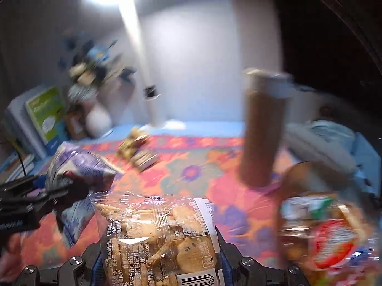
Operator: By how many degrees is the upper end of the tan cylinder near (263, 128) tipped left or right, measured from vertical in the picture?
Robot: Right by 8 deg.
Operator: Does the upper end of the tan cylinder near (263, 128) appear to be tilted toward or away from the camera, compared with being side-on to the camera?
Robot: Toward.
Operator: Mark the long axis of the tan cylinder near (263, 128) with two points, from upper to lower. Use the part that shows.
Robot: (267, 69) and (251, 186)
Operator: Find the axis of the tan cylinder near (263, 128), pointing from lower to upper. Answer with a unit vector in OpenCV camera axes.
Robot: [-0.06, -0.86, -0.50]
